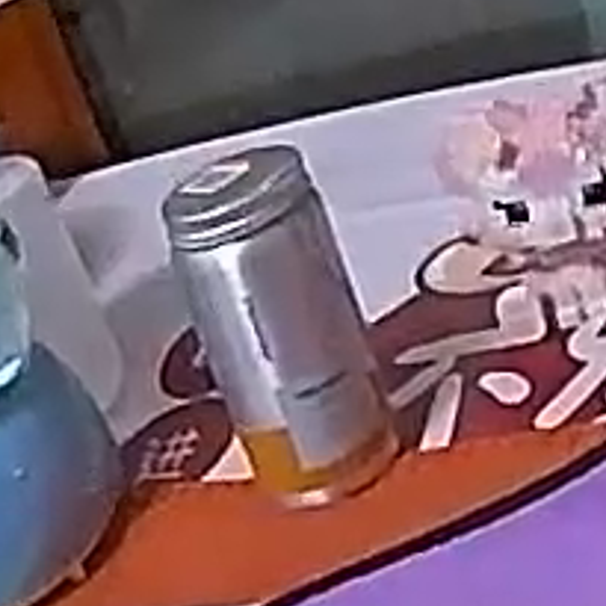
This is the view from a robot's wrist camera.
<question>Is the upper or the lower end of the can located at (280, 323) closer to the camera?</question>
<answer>upper</answer>
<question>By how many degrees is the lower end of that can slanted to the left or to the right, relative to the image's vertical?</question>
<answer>right by 18°</answer>
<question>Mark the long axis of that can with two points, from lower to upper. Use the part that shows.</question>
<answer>(336, 493) and (227, 153)</answer>
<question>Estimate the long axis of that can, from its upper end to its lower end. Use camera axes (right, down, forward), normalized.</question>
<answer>(0.31, 0.88, 0.35)</answer>
